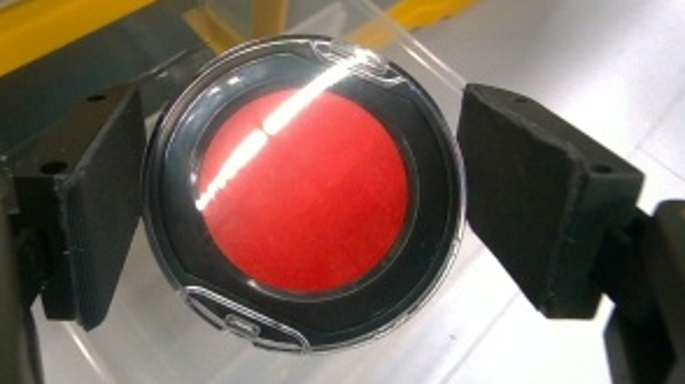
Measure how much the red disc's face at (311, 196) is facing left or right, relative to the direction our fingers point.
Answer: left by 1 degree
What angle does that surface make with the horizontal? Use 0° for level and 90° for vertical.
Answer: 17 degrees
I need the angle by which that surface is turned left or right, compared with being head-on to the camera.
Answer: right by 4 degrees
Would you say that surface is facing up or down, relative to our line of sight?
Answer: up
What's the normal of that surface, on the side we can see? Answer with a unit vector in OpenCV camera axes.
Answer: [0.13, -0.18, -0.97]
